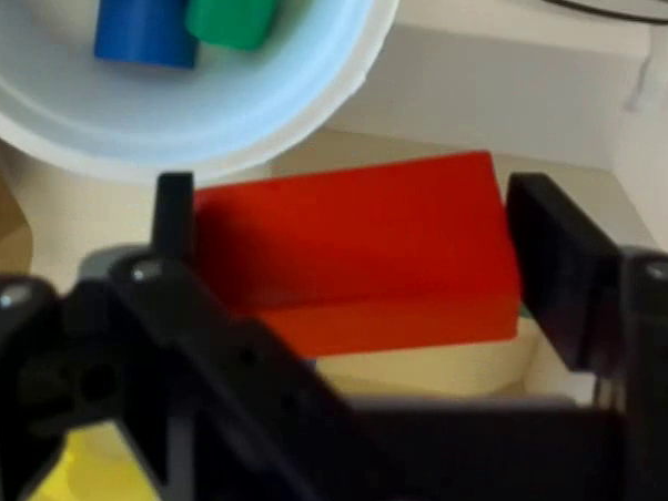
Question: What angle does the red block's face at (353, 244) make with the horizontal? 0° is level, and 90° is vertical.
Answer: 63 deg

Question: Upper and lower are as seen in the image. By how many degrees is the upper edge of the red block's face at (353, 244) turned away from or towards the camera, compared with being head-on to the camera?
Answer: away by 26 deg

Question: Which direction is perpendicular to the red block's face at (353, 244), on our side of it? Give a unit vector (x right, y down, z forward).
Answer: x=-0.04, y=-0.43, z=-0.90

